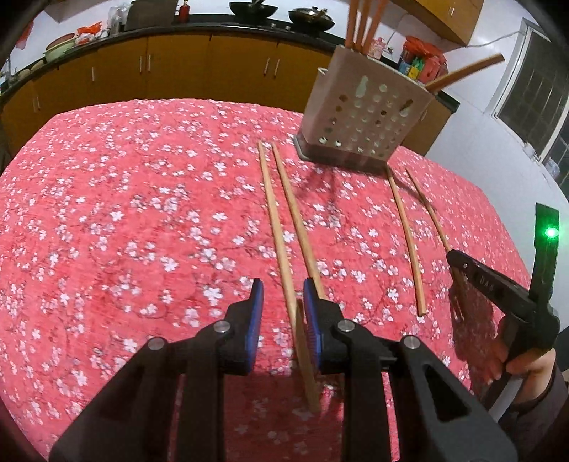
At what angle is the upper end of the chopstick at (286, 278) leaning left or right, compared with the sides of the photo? 12 degrees left
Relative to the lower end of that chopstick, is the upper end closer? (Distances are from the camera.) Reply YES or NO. NO
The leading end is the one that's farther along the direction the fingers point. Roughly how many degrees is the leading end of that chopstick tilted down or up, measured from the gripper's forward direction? 41 degrees up
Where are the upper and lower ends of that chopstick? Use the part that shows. (259, 141) and (315, 413)
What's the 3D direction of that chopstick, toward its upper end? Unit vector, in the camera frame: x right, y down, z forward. [-0.18, -0.82, 0.55]
